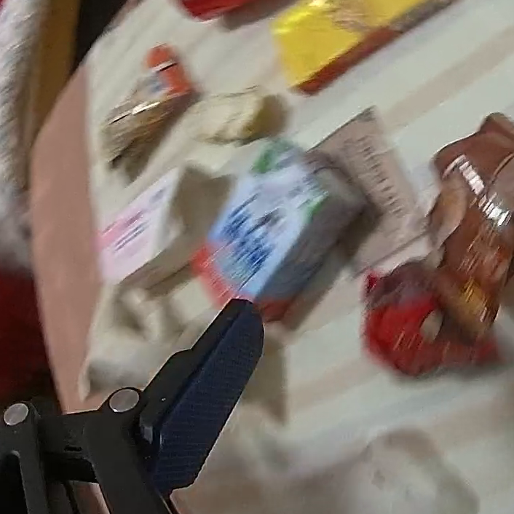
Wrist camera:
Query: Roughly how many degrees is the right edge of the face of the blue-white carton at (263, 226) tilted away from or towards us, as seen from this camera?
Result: Towards us by 41°
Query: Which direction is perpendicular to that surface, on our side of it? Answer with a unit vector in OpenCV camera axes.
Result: x=-0.67, y=-0.04, z=-0.74
